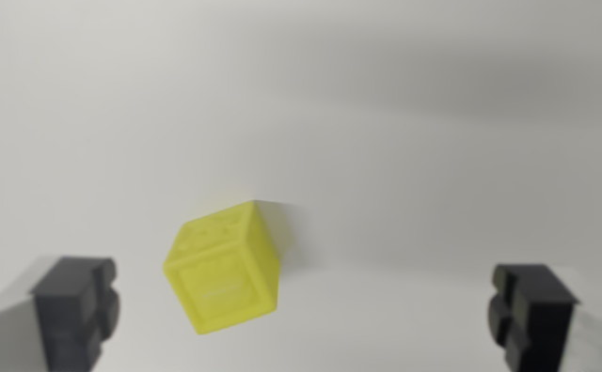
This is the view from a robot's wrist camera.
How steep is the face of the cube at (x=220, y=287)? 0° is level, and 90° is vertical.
3°

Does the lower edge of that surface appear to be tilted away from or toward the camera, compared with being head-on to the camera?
Away

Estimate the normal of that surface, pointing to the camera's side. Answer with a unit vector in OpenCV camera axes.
(-0.02, 0.39, -0.92)

